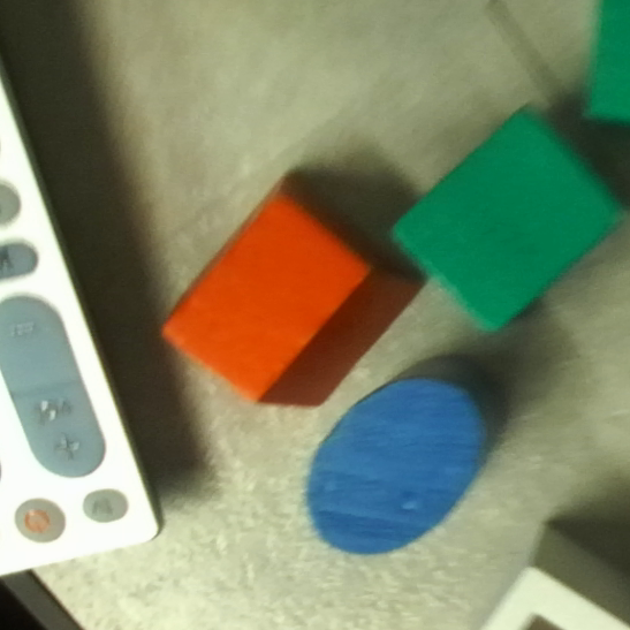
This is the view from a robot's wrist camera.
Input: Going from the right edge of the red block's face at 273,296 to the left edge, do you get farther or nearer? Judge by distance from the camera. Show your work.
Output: Normal (right, down, forward): x=-0.27, y=0.10, z=-0.96
Result: farther
